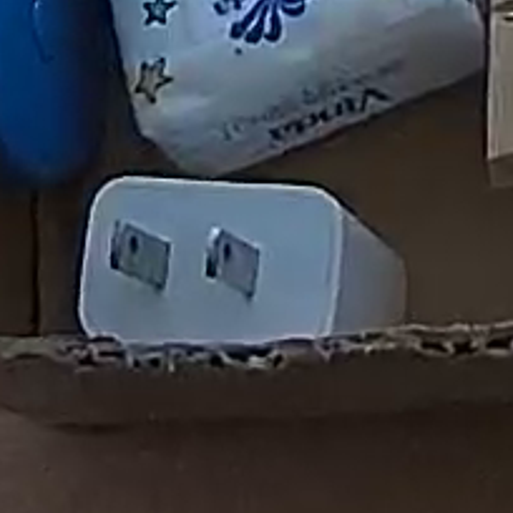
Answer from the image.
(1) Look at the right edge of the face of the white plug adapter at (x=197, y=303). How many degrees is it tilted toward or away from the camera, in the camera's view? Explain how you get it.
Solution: Normal (right, down, forward): x=-0.27, y=-0.18, z=-0.94
Result: Toward by 18°
